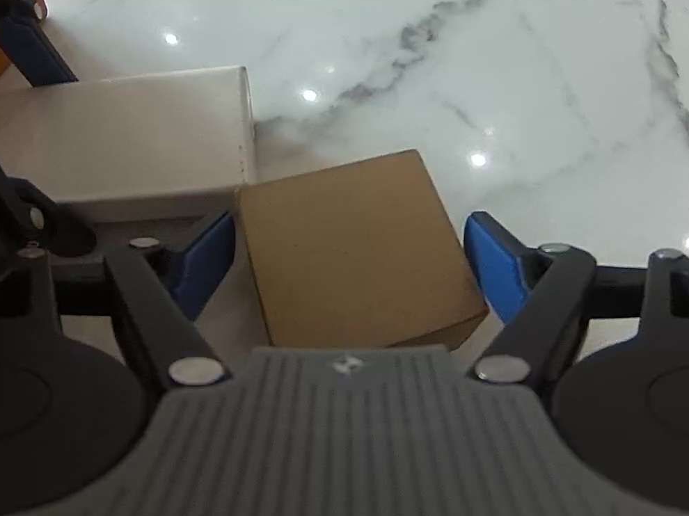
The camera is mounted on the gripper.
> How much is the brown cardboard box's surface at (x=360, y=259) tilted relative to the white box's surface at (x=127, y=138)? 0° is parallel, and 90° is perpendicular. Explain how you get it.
Normal (right, down, forward): [0.03, -0.33, -0.94]
Other normal: [0.03, -0.38, -0.92]
Result: 3°
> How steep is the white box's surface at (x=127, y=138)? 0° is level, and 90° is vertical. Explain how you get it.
Normal (right, down, forward): [0.03, -0.38, -0.92]
Up: [0.04, -0.41, -0.91]
Result: 1°
